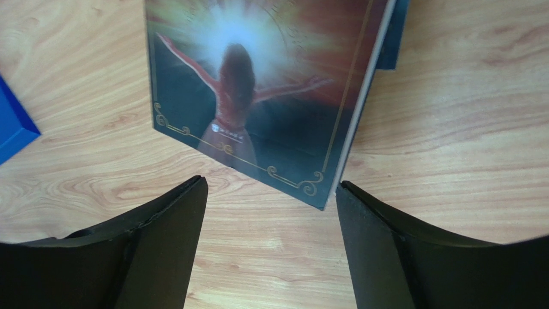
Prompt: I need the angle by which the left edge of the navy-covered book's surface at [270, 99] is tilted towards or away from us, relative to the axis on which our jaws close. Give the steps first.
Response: Normal (right, down, forward): x=-0.46, y=0.42, z=-0.79
Line between the fingertips: x=1.00, y=-0.01, z=0.00
Result: 27° away

